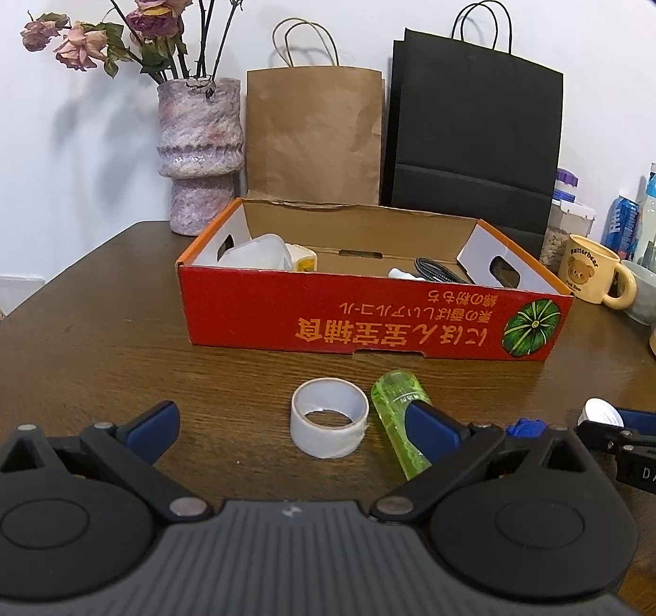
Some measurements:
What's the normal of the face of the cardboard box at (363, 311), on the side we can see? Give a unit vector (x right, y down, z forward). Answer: x=0.02, y=0.54, z=-0.84
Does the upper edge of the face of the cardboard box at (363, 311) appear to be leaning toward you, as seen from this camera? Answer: Yes.
